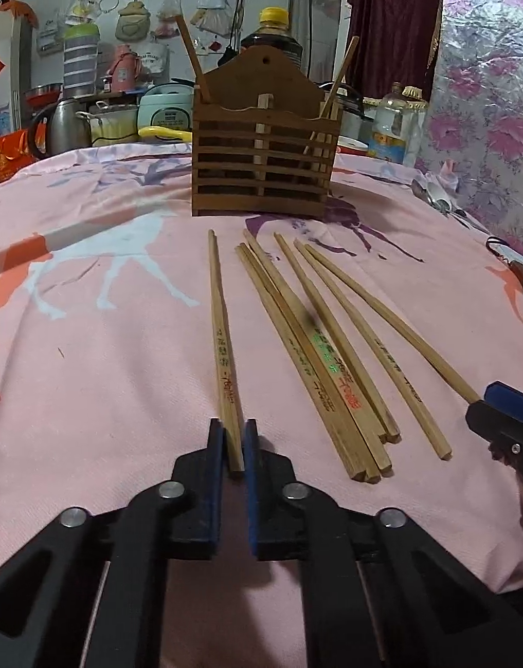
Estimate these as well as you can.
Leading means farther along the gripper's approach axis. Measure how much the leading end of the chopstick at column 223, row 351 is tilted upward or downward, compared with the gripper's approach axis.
29 degrees upward.
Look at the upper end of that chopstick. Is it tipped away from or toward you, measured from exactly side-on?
Away from me.
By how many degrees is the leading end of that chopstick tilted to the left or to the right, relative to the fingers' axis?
6 degrees to the left.
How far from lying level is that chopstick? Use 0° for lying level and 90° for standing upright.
1 degree.
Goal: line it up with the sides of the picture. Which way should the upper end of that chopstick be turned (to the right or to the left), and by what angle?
Turn it 6 degrees to the right.
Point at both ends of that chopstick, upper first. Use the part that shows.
column 211, row 230 and column 237, row 472
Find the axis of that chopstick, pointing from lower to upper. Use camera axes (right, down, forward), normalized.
(-0.16, -0.66, 0.73)
